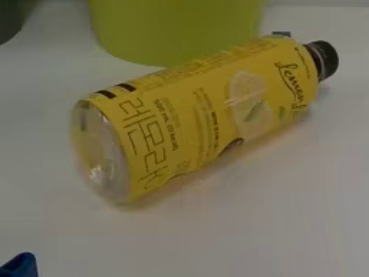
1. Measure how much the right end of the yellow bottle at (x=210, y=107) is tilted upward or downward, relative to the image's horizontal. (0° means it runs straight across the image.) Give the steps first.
Ends: right (x=335, y=52); left (x=81, y=164)
Result: 24° up.
